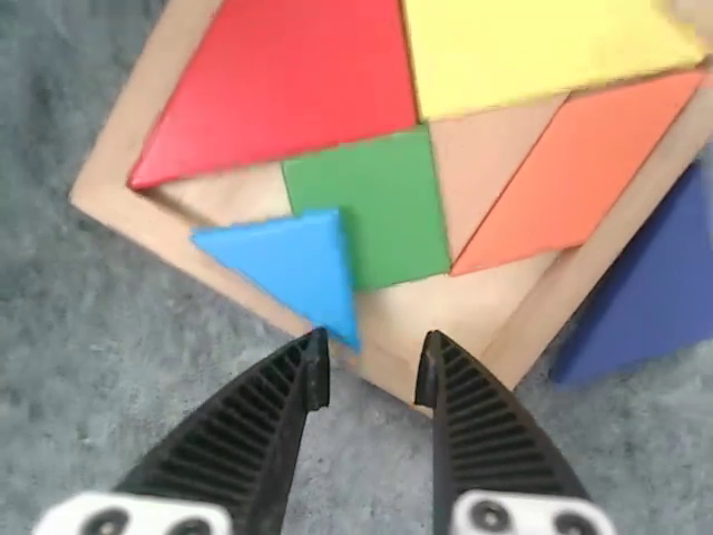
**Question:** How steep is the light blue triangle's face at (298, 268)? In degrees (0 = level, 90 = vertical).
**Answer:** 0°

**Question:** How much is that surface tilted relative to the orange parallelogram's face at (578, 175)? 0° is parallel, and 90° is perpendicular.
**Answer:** 2°

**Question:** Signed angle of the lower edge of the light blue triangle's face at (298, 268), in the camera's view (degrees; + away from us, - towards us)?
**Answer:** 14

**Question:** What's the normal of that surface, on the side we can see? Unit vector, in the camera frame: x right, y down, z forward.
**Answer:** (0.08, 0.24, -0.97)

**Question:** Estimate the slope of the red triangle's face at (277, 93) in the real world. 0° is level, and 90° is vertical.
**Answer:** 1°

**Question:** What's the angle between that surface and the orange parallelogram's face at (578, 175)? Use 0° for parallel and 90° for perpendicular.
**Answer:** 2°

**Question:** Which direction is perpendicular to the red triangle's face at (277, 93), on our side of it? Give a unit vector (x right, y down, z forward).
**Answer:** (0.09, 0.25, -0.96)

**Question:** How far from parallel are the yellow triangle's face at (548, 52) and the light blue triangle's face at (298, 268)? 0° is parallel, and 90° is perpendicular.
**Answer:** 2°

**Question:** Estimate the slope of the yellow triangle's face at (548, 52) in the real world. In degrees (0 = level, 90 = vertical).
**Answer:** 2°

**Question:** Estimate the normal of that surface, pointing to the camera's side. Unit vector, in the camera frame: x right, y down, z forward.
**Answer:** (0.07, 0.20, -0.98)

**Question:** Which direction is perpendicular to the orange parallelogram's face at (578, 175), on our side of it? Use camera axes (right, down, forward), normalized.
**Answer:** (0.06, 0.22, -0.97)

